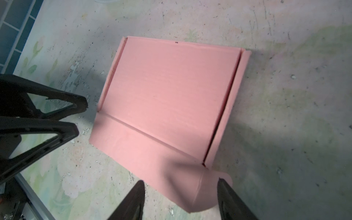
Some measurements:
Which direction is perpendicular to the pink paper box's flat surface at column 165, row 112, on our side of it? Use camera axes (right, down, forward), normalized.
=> [-0.37, -0.22, -0.90]
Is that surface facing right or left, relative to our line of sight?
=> left
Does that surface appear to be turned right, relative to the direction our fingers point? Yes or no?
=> no
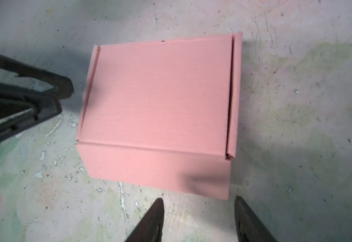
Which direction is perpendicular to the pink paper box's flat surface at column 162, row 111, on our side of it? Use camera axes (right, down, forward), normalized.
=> [-0.35, -0.24, -0.90]
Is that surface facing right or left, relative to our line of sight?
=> left
